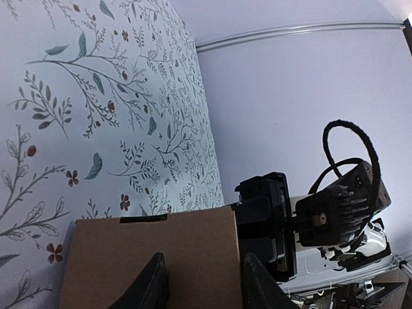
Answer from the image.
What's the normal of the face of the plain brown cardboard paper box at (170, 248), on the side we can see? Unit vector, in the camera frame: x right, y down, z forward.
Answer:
[-0.24, -0.59, -0.77]
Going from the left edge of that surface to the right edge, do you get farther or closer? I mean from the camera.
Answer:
closer
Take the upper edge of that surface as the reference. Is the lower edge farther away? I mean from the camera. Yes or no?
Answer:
no
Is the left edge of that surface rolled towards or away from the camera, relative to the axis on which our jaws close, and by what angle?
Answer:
14 deg away from the camera
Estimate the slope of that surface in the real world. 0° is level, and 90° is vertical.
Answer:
88 deg
